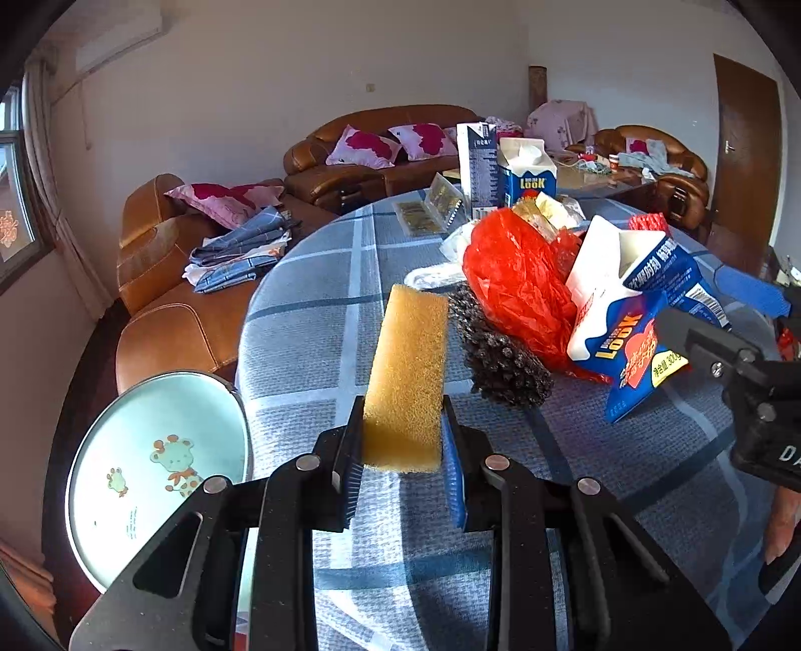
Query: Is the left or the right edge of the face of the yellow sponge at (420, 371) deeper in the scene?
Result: Right
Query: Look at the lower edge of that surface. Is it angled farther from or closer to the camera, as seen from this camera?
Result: Closer
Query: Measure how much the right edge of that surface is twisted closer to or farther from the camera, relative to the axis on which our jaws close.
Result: Farther by 8°
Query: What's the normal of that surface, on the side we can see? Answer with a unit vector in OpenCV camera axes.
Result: [0.15, -0.66, -0.73]
